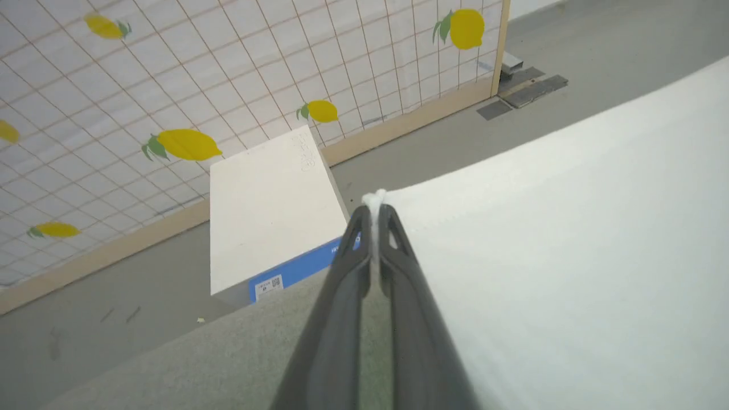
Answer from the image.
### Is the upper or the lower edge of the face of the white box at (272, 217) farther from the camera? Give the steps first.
Normal (right, down, forward): x=-0.22, y=-0.54, z=-0.81
Result: the upper edge

